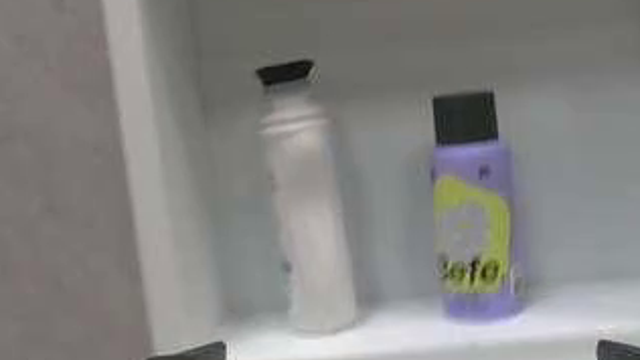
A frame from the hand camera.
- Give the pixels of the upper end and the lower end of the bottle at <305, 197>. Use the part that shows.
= <283, 63> and <327, 332>
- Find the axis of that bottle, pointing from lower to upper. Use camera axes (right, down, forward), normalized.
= (-0.16, -0.98, -0.10)
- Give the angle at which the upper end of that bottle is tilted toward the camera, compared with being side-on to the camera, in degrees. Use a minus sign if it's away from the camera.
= 7
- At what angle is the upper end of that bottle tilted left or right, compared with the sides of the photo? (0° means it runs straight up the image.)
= 9 deg left
